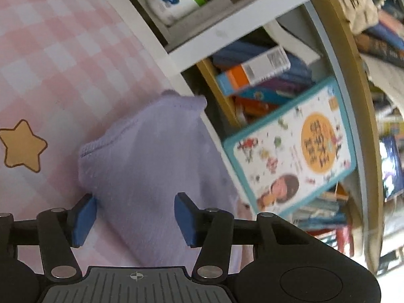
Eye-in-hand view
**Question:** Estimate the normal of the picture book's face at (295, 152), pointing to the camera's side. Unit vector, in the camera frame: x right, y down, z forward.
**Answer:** (0.13, 0.36, -0.92)

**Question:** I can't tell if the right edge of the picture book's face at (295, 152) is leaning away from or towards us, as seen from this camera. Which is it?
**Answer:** away

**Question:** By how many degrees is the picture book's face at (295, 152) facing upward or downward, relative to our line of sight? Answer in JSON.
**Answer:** {"direction": "down", "degrees": 24}

